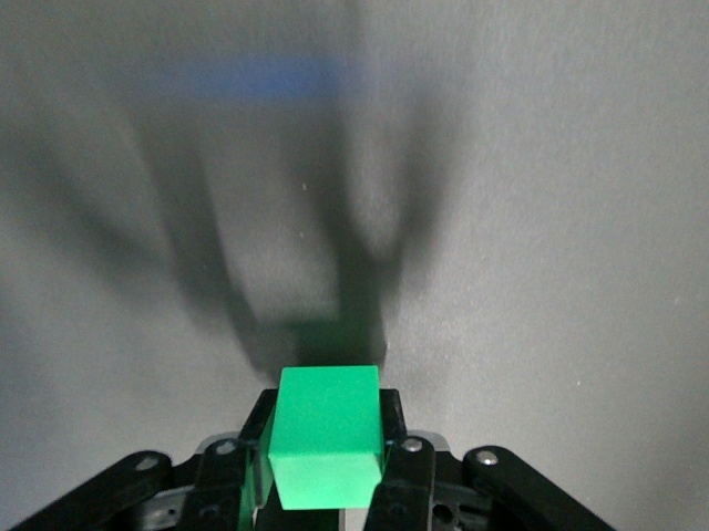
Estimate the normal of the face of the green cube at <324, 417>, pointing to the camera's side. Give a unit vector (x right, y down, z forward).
(0.00, -0.82, -0.58)
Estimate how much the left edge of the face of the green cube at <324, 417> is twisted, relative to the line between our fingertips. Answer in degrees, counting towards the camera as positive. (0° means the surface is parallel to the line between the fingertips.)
1
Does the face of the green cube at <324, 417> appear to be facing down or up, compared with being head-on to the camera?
Up
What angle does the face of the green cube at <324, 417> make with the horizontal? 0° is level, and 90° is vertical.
86°
